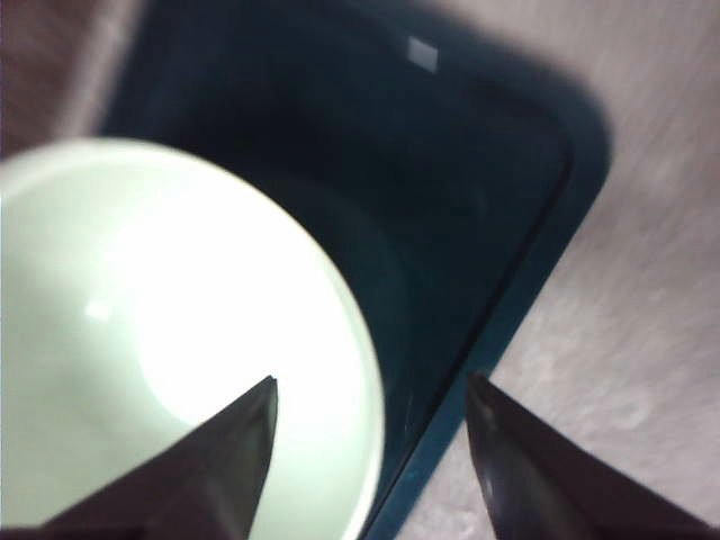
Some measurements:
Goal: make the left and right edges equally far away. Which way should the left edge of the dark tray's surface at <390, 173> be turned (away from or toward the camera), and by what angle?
turn it toward the camera by 5 degrees
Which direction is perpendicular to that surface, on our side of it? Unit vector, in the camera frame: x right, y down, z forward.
x=-0.15, y=0.14, z=-0.98
